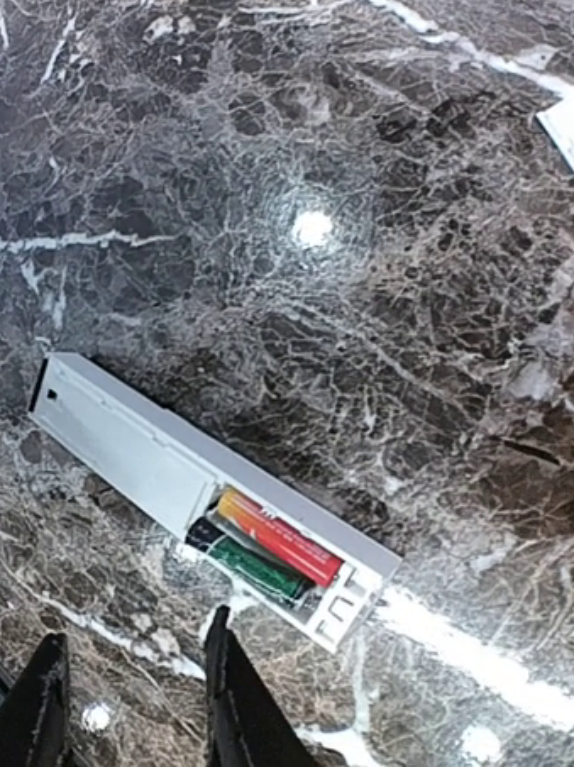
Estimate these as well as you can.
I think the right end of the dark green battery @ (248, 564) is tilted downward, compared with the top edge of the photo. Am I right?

yes

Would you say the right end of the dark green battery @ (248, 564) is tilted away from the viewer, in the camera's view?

no

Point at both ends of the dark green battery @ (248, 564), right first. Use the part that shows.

(305, 598) and (191, 528)

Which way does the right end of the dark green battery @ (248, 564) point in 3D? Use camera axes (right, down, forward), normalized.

[0.87, 0.42, -0.27]

